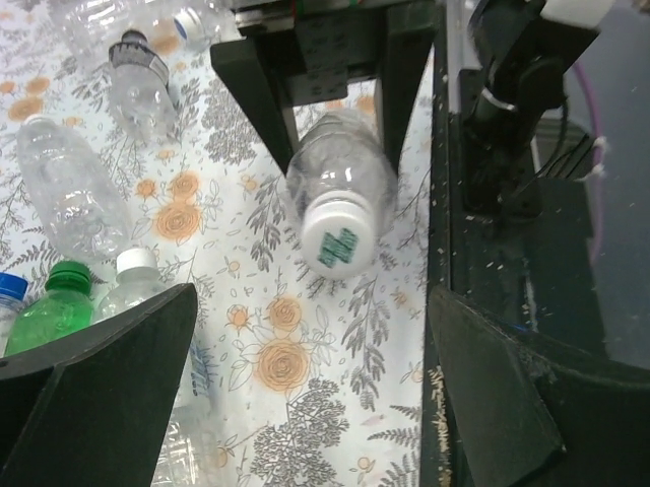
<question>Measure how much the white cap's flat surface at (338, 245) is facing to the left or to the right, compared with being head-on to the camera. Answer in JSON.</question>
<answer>{"direction": "left", "degrees": 2}</answer>
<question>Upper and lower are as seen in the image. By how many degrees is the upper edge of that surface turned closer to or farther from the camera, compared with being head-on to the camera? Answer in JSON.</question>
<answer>{"direction": "closer", "degrees": 23}</answer>
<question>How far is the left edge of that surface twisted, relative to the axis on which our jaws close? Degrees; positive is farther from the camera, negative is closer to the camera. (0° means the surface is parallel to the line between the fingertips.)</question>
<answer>5</answer>
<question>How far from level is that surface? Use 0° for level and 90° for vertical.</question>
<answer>53 degrees</answer>
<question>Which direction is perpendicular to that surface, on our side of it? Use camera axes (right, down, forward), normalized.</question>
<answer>(-0.07, 0.39, -0.92)</answer>
